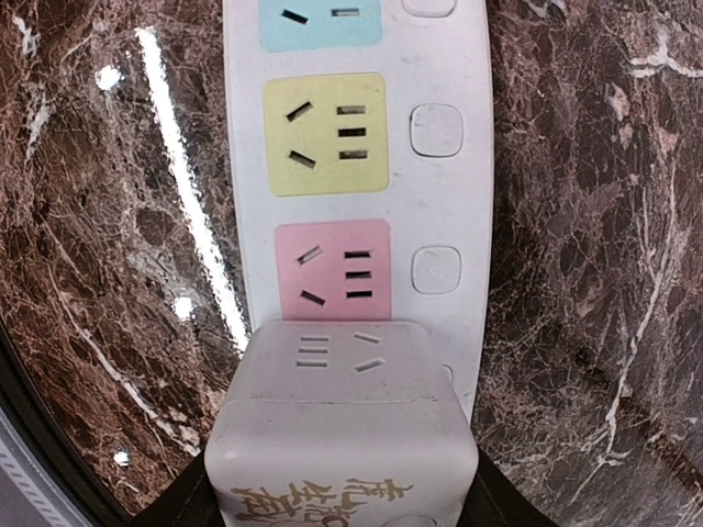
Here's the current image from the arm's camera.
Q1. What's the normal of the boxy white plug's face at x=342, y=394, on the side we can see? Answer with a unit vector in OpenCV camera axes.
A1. [0.03, -0.93, -0.37]

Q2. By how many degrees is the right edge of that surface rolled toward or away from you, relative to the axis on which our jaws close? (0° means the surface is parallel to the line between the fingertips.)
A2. 2 degrees away

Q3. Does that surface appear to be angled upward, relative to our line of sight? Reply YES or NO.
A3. YES

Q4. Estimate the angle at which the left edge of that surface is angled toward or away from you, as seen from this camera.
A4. 2 degrees toward

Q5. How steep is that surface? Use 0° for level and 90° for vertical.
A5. 86 degrees

